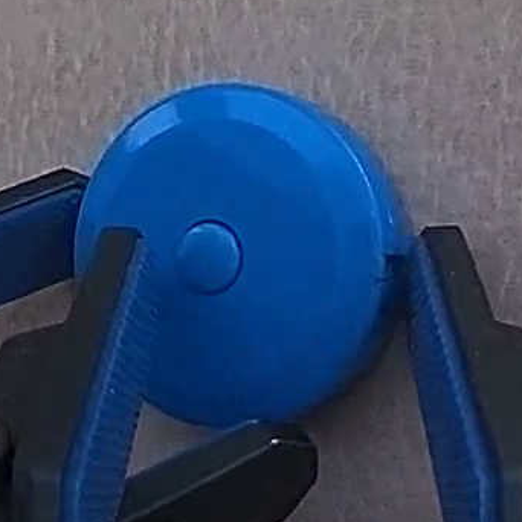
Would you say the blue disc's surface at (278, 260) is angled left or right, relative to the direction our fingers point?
Left.
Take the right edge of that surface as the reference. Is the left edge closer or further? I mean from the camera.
Further.
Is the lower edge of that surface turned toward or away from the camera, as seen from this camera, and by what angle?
6 deg away from the camera.
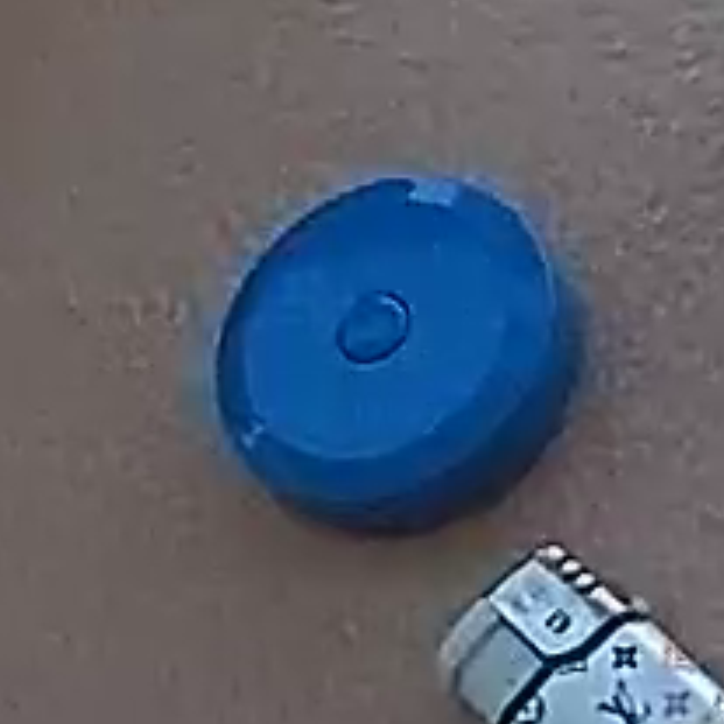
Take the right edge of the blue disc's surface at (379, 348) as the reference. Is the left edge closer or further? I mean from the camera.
Further.
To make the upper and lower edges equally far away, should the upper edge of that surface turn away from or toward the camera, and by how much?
Turn it 28 deg toward the camera.
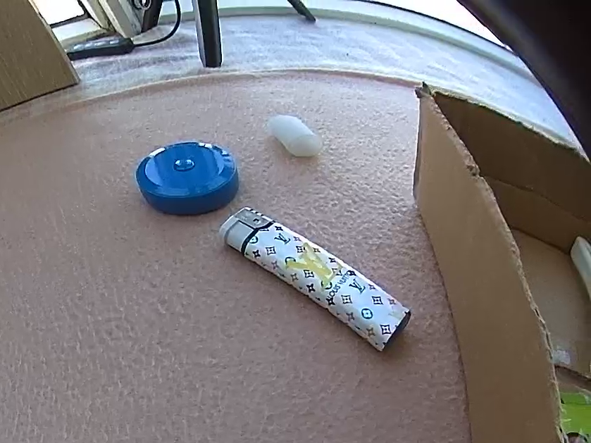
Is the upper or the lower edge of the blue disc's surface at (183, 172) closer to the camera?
The lower edge.
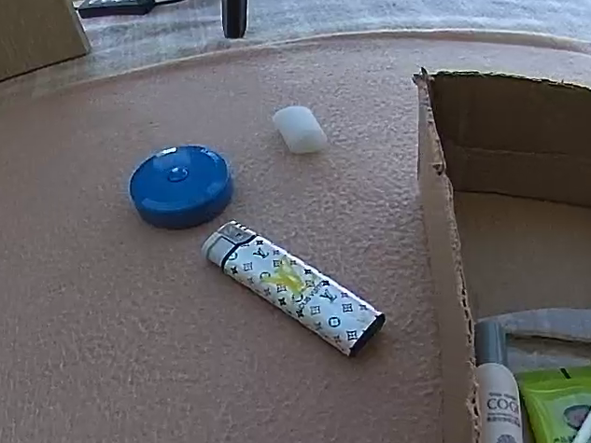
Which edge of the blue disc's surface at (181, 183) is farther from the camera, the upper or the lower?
The upper edge.
